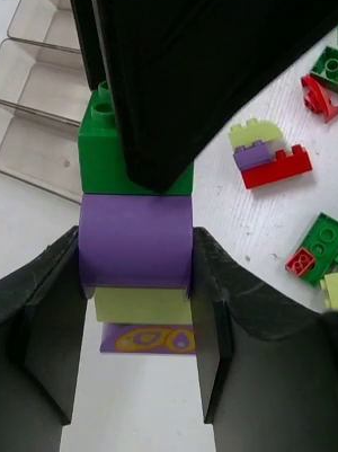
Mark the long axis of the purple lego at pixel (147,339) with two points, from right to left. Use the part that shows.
(194,341) and (101,338)
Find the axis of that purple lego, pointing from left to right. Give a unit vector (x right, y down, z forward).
[1.00, 0.03, 0.05]
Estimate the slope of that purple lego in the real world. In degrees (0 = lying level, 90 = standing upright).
22°
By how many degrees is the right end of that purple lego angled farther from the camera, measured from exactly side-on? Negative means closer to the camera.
1
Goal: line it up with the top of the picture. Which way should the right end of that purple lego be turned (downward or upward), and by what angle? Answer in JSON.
{"turn": "up", "degrees": 2}
